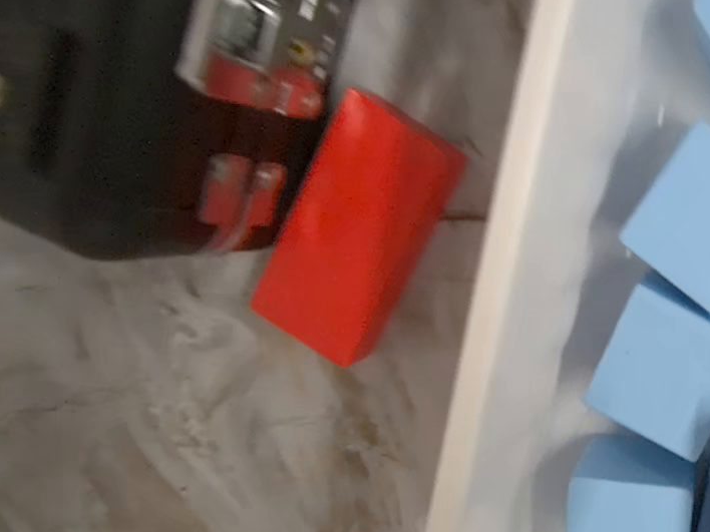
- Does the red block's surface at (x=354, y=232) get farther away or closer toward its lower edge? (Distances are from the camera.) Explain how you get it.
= Normal (right, down, forward): (-0.43, 0.17, -0.89)
Result: farther away
